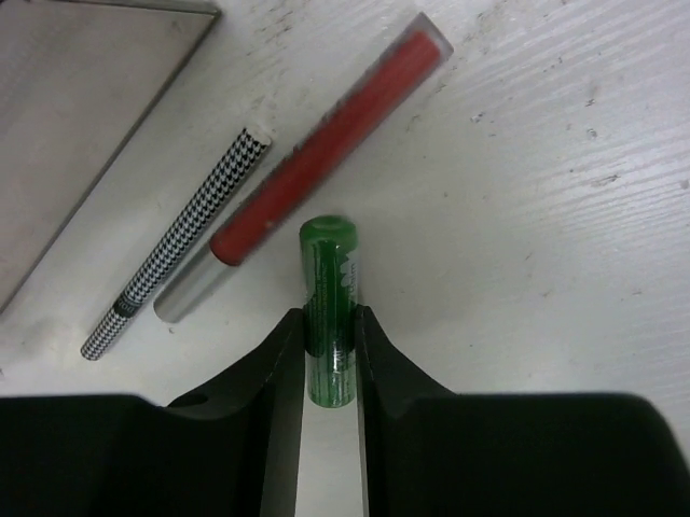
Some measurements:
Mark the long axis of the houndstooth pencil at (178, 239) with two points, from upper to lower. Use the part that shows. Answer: (262, 132) and (86, 358)
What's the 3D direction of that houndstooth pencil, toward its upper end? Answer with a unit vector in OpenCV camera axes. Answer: (0.66, -0.62, -0.42)
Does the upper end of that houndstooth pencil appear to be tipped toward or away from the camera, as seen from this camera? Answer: toward
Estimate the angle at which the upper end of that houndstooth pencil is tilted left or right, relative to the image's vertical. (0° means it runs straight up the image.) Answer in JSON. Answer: {"direction": "right", "degrees": 38}
